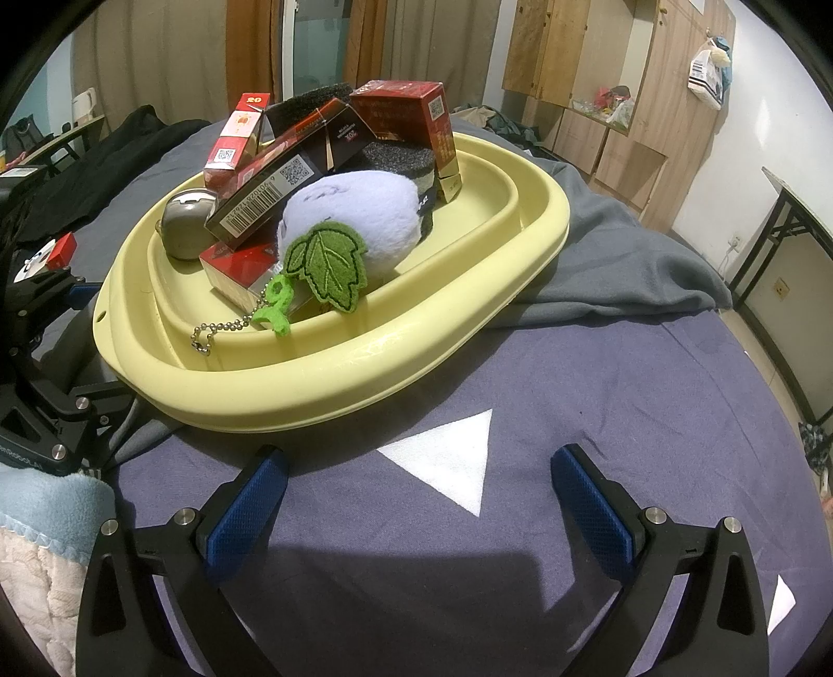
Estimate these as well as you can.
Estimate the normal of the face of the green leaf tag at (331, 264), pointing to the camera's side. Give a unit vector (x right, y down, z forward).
(-0.05, 0.02, -1.00)
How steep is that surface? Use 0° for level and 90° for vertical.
41 deg.
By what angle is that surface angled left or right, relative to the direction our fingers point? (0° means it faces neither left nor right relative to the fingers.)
2 deg left.
